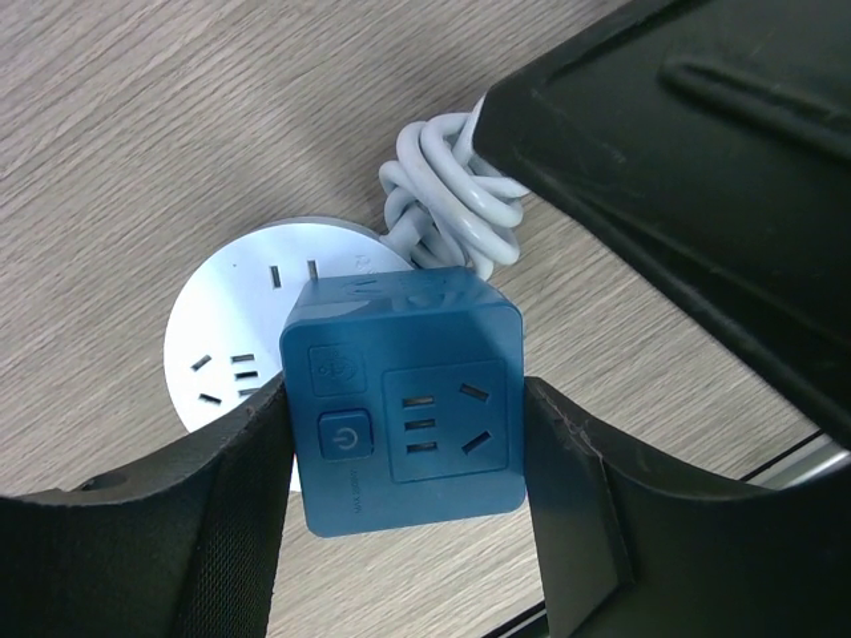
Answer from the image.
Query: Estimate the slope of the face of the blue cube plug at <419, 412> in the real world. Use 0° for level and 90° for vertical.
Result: 1 degree
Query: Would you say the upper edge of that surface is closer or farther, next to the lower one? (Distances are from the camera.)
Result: closer
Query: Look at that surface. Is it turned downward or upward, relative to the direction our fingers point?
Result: up
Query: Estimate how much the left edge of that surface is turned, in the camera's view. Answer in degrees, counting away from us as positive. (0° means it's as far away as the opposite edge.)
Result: -5
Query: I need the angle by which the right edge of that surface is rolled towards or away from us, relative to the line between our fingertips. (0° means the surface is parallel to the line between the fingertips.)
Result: 5 degrees away
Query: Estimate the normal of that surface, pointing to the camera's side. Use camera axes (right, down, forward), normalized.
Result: (0.10, 0.21, -0.97)
